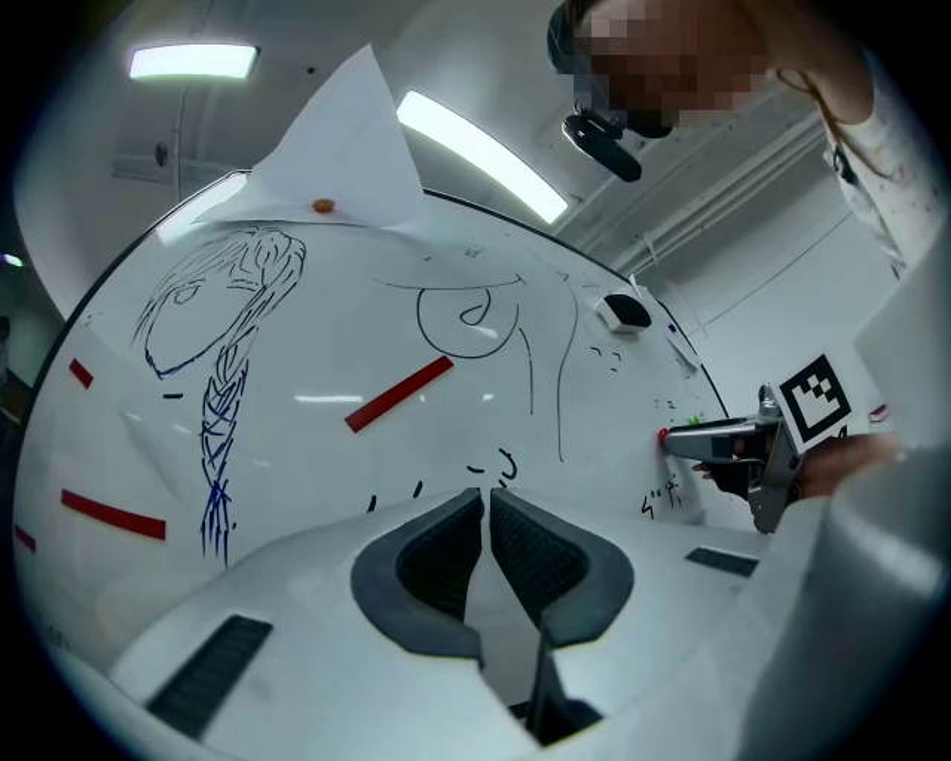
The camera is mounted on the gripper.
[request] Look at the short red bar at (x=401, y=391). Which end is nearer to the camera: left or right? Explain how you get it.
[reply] Ends: right (x=450, y=359); left (x=350, y=426)
Axis, left to right (right, down, forward): (0.62, -0.50, 0.60)
Result: The left end.
